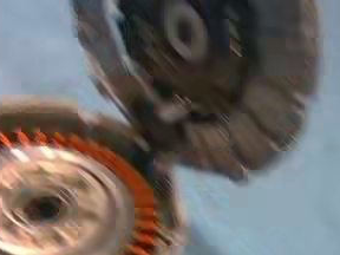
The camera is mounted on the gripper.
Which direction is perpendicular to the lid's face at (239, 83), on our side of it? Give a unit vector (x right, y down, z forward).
(-0.75, 0.39, -0.53)
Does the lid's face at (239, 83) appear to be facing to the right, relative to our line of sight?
no
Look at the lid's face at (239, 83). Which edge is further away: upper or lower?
lower
